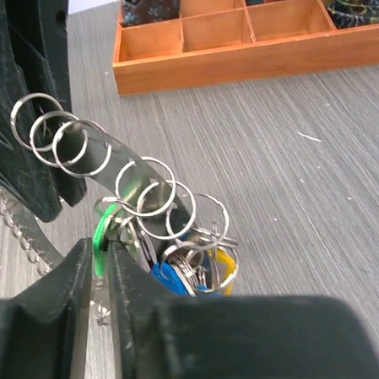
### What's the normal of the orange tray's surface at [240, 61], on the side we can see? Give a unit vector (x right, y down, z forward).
x=0.06, y=0.83, z=-0.56

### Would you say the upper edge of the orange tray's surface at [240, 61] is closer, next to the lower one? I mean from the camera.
yep

